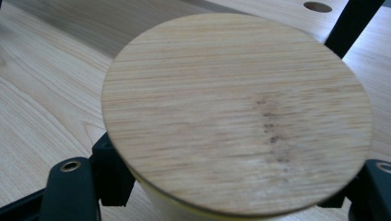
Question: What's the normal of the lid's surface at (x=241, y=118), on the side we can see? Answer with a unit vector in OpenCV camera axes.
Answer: x=0.02, y=-0.55, z=-0.84

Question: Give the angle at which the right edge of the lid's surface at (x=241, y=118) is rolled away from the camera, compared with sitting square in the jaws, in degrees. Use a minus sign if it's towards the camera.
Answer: 1

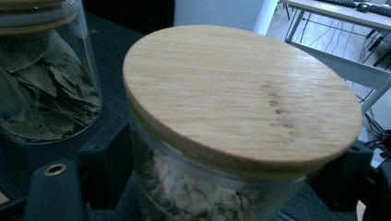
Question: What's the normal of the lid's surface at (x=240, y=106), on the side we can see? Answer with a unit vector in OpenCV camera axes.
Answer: x=0.12, y=-0.66, z=-0.74

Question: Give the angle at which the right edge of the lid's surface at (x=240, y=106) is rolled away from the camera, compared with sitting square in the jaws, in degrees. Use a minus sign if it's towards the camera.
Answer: 6

